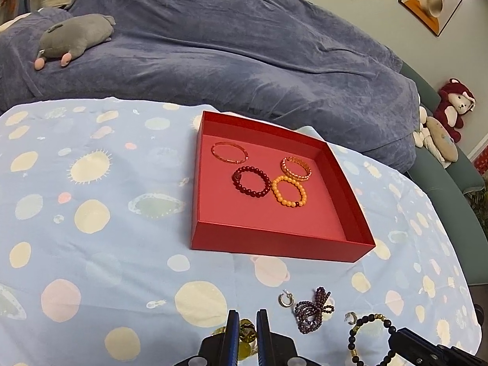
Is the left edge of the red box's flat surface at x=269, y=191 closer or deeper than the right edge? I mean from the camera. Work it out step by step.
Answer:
Normal (right, down, forward): (0.31, -0.70, -0.65)
Result: Closer.
